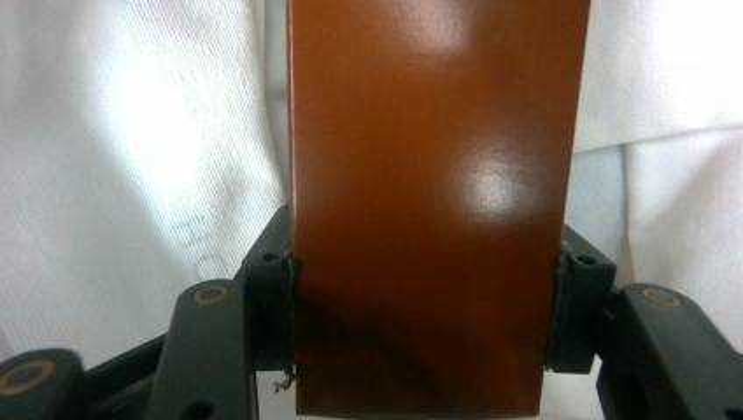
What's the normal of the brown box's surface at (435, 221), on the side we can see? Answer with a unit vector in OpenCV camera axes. (-0.03, 0.12, -0.99)
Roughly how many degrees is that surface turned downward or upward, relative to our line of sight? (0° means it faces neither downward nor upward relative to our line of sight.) down by 9°
